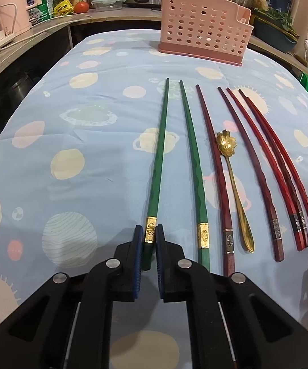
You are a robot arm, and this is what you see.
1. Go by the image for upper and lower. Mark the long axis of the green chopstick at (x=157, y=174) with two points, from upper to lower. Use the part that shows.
(x=167, y=78) and (x=145, y=270)
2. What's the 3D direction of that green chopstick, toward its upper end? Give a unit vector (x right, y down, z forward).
x=0.11, y=-0.89, z=0.45
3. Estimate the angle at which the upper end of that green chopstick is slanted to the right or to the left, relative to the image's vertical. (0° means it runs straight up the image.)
7° right
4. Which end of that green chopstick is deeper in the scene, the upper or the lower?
upper
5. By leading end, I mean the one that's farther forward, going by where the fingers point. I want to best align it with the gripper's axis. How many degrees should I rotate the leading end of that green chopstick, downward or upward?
turn it 48° down
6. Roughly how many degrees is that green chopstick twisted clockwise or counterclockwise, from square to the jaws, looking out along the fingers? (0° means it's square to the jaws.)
9° CW
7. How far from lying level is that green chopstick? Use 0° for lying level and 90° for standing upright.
0°
